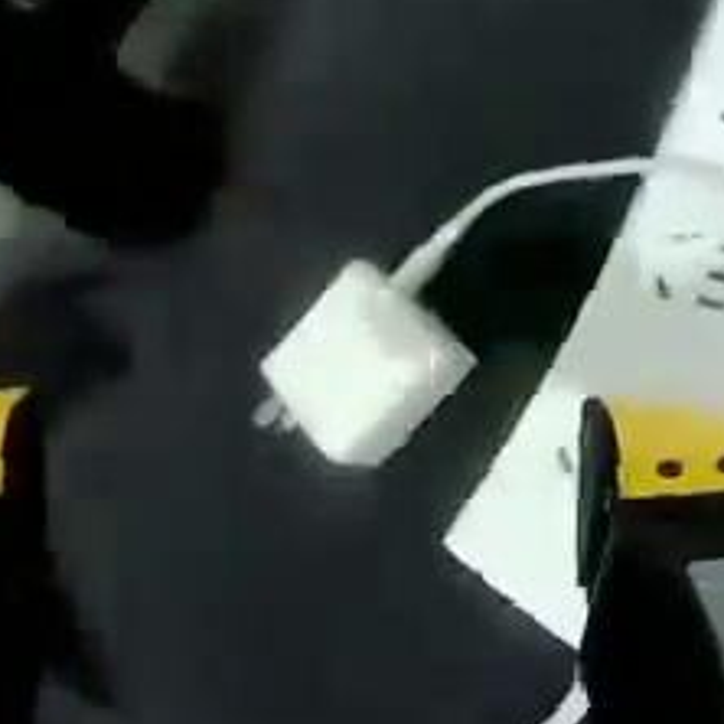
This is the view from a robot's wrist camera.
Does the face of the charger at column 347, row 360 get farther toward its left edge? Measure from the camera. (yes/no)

yes

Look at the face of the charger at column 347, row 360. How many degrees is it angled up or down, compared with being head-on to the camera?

14 degrees up

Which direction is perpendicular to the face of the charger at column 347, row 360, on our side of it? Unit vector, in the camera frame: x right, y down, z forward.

(-0.51, -0.20, -0.83)

